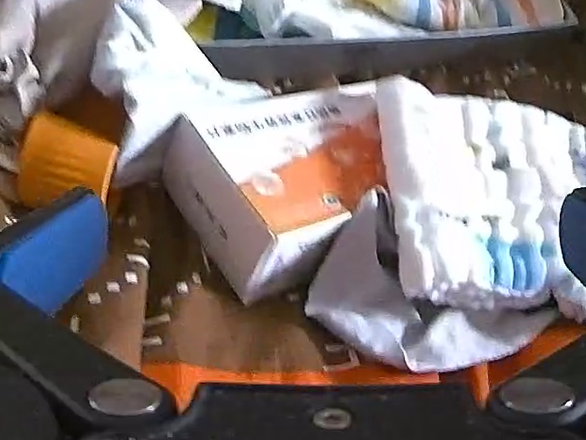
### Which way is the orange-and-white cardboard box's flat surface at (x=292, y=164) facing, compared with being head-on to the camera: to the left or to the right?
right

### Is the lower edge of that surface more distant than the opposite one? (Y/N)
N

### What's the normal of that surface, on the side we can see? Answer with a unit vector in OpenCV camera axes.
(0.32, -0.66, -0.69)

